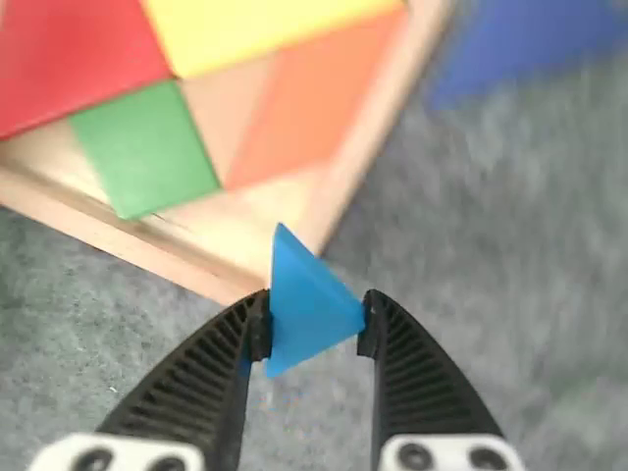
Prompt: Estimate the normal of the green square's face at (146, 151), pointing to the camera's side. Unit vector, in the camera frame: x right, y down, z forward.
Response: (0.00, 0.36, -0.93)

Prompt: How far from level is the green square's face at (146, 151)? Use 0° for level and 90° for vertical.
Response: 2 degrees.

